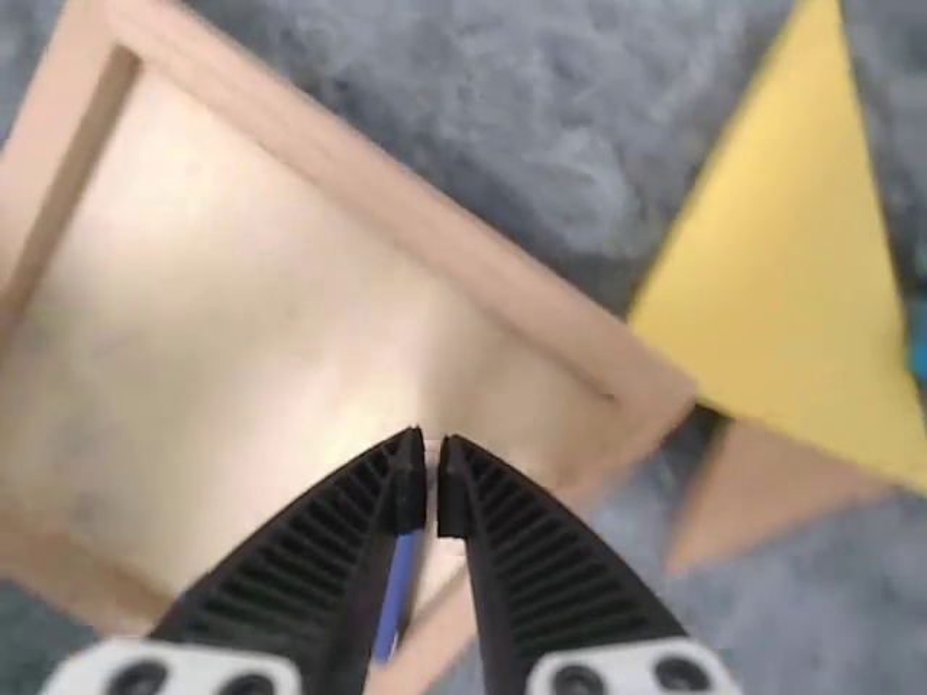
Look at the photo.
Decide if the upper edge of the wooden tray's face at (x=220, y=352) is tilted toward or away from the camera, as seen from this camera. Toward the camera.
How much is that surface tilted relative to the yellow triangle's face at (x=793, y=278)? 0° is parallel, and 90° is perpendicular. 0 deg.
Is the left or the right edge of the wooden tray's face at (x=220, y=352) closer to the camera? The right edge.
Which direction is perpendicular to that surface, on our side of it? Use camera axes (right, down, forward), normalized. x=-0.09, y=0.31, z=-0.95
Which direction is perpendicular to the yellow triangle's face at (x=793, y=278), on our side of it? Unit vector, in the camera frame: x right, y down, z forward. x=-0.09, y=0.31, z=-0.95
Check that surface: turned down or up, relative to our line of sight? Down.
